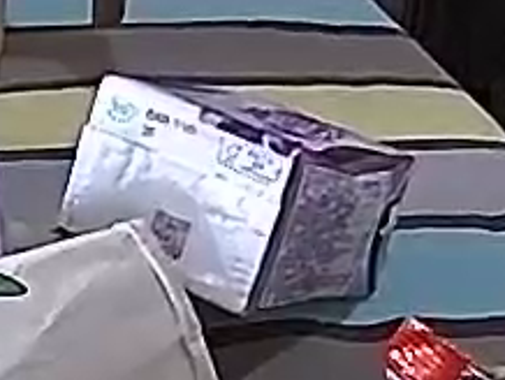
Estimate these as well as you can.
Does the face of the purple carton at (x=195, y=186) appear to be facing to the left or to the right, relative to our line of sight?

Left

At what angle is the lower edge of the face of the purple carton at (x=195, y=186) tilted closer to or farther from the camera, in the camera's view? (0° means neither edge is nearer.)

2° closer

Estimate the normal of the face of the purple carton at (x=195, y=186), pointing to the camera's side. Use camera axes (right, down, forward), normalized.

x=-0.44, y=-0.03, z=-0.90

